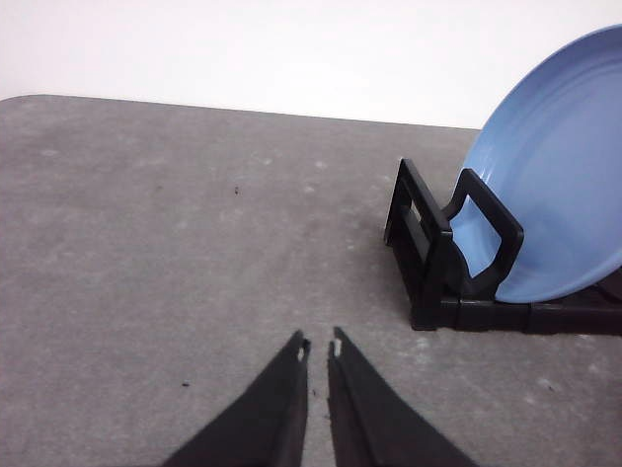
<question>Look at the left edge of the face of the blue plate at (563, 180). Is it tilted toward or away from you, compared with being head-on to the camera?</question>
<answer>away from me</answer>
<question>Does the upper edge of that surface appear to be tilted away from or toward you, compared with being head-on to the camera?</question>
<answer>away from me</answer>
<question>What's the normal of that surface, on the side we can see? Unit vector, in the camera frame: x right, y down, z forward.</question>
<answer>x=-0.92, y=-0.32, z=-0.23</answer>
